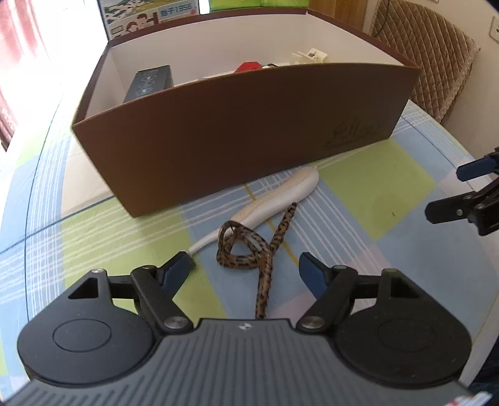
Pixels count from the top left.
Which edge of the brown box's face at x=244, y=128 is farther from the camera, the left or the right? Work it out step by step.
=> Normal (right, down, forward): x=0.37, y=0.79, z=-0.49
Result: right
